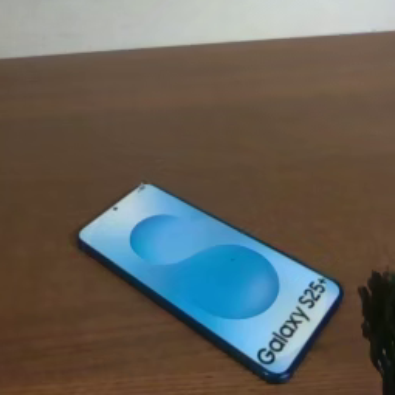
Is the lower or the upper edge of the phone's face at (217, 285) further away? Upper.
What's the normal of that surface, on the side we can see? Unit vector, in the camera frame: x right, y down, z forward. x=-0.01, y=-0.75, z=-0.67
